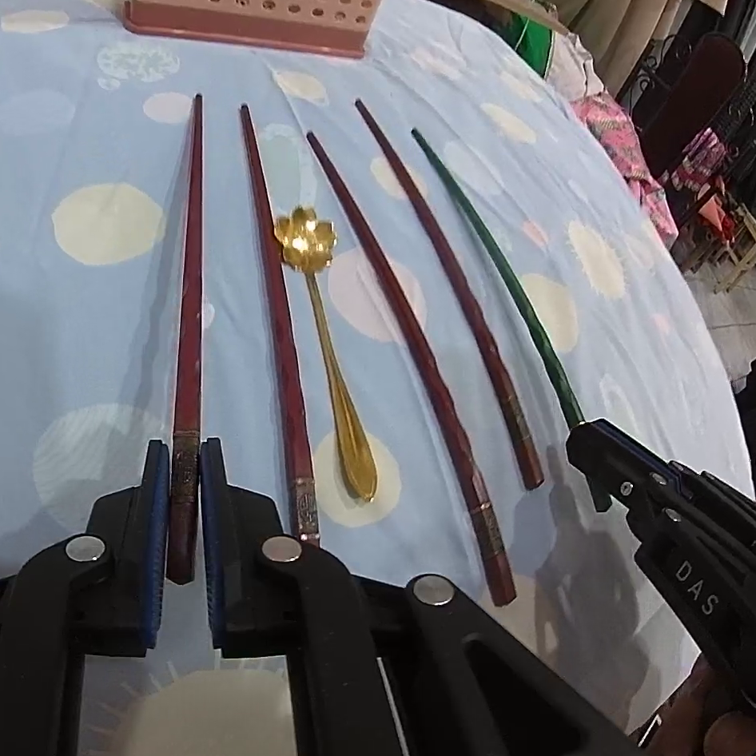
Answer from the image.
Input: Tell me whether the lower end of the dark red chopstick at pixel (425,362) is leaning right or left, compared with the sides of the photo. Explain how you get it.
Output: Ends: lower (506,604); upper (307,133)
Result: Right
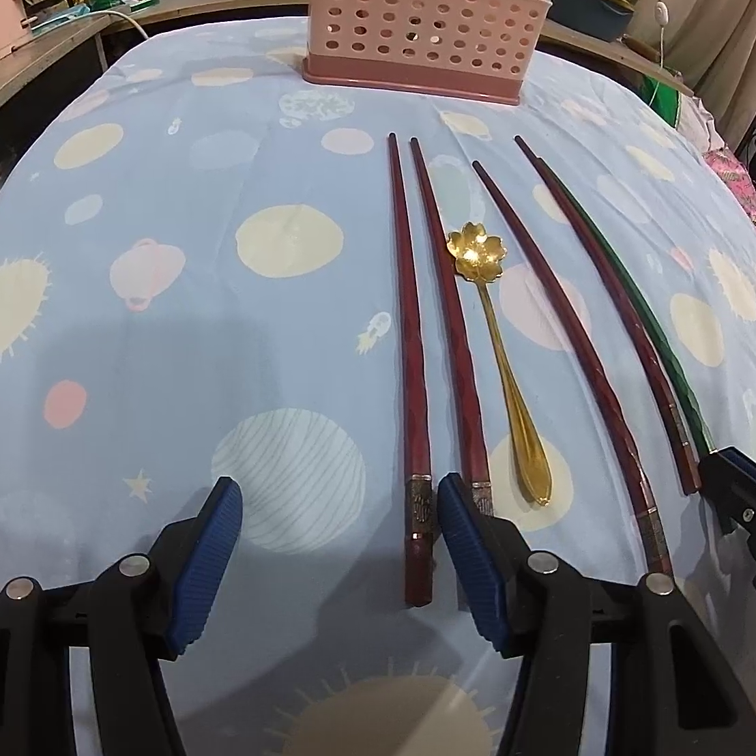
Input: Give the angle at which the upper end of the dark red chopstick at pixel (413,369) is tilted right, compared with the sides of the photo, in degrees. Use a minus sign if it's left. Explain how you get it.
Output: Ends: upper (391,133); lower (418,606)
Result: -3
